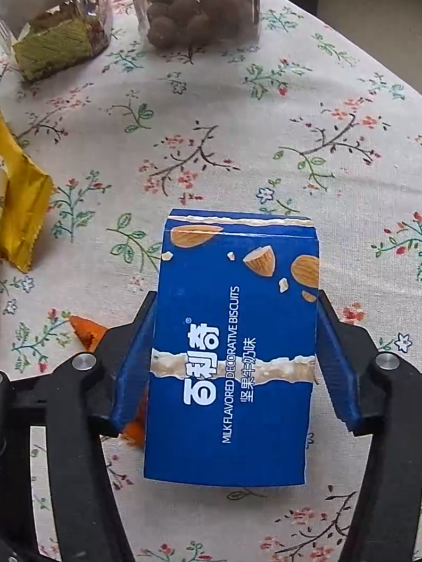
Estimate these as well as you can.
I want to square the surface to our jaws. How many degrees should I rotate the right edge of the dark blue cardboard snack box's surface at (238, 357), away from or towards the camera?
turn it 3 deg towards the camera
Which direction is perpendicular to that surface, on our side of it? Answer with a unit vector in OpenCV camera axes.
(-0.03, -0.16, -0.99)
